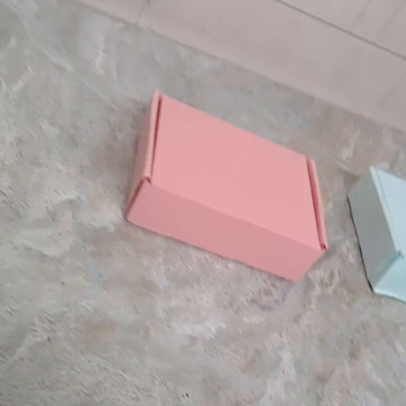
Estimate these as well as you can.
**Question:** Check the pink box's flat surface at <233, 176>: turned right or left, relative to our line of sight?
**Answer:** Right

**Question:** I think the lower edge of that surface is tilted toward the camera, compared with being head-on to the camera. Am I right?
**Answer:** Yes

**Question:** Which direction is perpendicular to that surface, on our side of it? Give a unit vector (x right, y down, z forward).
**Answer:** (0.43, -0.61, -0.66)

